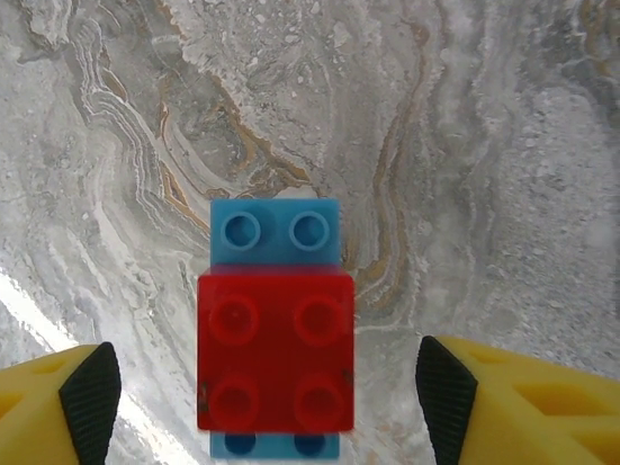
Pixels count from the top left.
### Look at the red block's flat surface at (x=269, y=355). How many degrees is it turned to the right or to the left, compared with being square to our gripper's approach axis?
to the left by 4°

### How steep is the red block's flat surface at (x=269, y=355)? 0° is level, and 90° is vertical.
4°

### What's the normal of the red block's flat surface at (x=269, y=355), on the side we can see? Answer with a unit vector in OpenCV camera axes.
[0.04, 0.03, -1.00]

